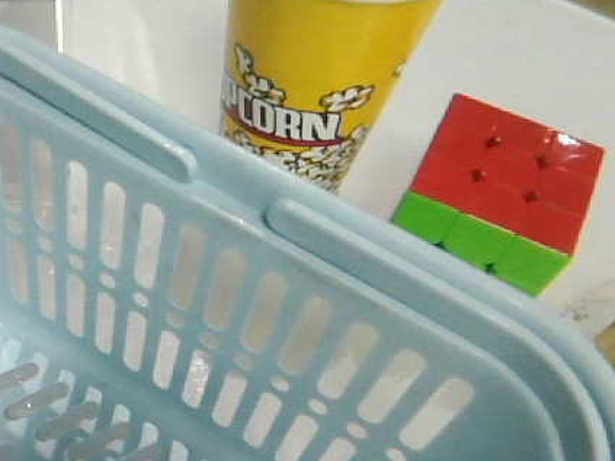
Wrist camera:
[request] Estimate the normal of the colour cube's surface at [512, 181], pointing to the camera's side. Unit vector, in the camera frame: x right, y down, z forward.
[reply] (0.22, -0.61, -0.76)
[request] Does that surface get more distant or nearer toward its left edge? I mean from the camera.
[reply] Nearer
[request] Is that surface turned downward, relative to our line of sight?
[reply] No
